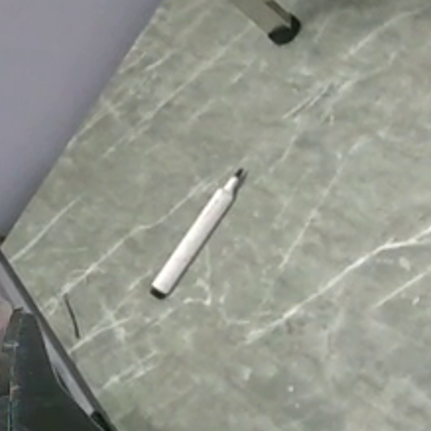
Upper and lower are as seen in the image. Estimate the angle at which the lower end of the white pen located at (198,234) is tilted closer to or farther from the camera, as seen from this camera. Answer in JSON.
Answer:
{"direction": "farther", "degrees": 6}
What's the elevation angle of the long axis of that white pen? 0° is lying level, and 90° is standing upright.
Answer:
0 degrees
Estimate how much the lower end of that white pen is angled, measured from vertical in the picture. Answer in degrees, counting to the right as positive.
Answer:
-35
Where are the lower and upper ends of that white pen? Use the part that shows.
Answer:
(155,296) and (242,170)
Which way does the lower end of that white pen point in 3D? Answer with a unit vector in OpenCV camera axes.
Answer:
(-0.56, 0.83, 0.06)
